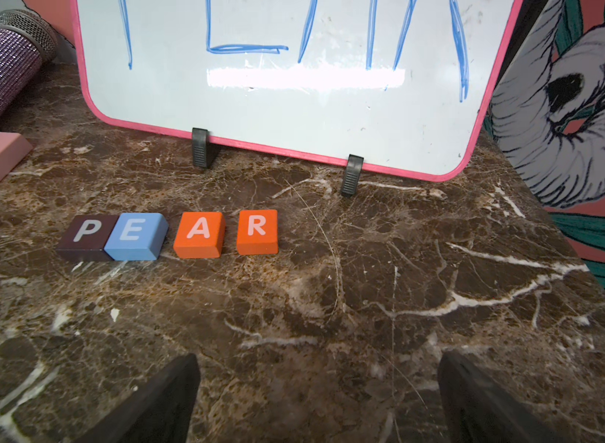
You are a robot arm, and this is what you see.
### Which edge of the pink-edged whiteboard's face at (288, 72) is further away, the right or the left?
left

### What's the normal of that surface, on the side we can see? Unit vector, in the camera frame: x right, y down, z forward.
x=-0.11, y=0.29, z=-0.95

